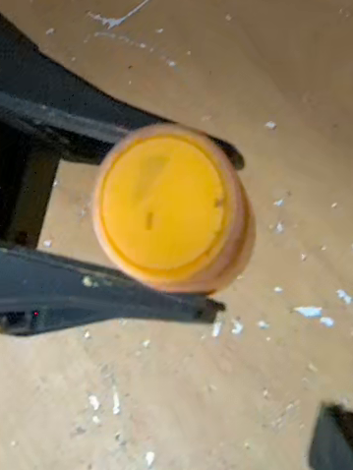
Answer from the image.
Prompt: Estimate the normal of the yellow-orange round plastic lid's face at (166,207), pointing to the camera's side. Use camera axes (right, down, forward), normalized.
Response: x=-0.24, y=-0.02, z=-0.97

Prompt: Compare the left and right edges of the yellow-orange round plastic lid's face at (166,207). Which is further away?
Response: Left

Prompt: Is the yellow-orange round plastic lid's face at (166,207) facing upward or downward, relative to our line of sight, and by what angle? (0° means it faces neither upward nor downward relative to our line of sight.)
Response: 3 deg up

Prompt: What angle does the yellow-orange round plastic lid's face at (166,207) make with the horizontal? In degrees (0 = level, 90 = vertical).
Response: 8 deg

